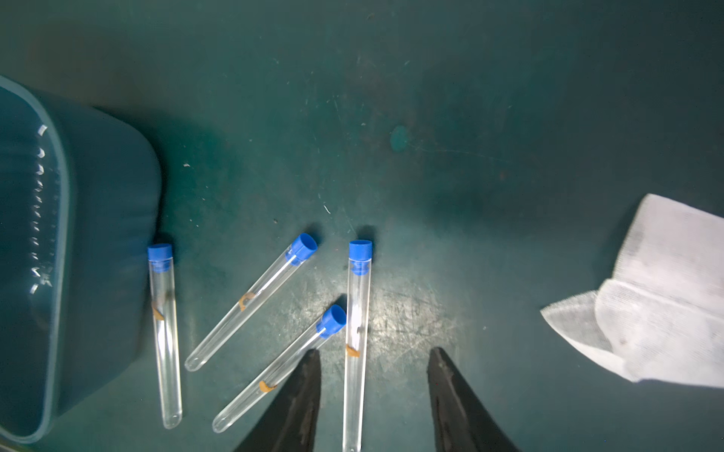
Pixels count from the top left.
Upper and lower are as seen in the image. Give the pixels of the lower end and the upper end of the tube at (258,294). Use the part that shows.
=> (187,369) and (312,238)
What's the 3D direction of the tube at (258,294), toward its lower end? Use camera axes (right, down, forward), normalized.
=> [-0.70, 0.64, 0.33]
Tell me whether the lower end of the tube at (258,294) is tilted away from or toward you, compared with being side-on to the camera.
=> away from me
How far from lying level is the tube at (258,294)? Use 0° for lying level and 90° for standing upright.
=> 3°
